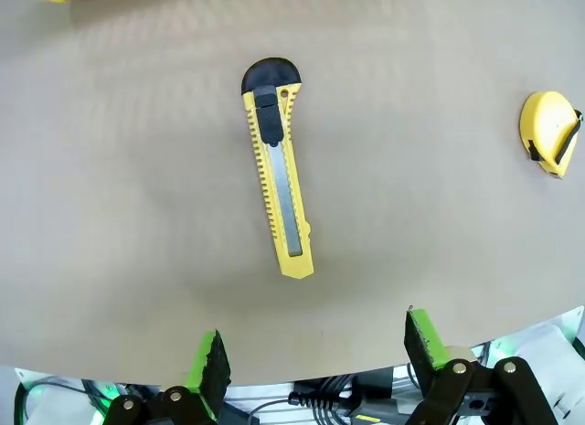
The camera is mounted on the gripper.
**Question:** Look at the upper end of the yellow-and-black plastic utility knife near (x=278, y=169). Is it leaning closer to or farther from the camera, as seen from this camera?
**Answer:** closer

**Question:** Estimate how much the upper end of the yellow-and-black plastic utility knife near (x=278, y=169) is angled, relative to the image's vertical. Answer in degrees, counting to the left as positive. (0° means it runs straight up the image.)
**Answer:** 9

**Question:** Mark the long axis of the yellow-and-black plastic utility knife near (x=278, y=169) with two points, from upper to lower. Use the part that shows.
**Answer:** (x=260, y=59) and (x=296, y=278)

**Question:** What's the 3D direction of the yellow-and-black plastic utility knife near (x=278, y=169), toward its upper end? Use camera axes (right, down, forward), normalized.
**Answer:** [-0.15, -0.95, -0.26]

